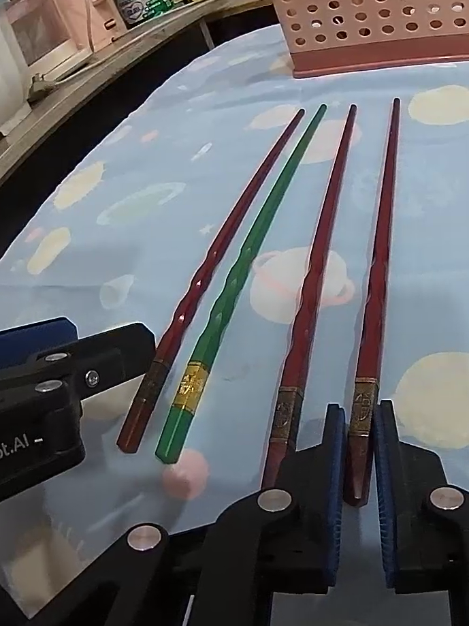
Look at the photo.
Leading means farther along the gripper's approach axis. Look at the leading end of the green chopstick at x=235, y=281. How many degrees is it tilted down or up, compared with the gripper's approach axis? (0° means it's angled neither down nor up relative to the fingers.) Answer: 41° up.
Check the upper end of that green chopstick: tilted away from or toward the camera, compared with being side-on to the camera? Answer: Away from the camera.
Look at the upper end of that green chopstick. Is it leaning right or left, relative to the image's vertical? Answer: Right.
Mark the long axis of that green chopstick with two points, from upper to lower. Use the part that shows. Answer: x=324, y=106 and x=164, y=463
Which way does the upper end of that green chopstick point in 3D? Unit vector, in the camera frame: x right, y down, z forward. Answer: x=0.34, y=-0.81, z=0.48
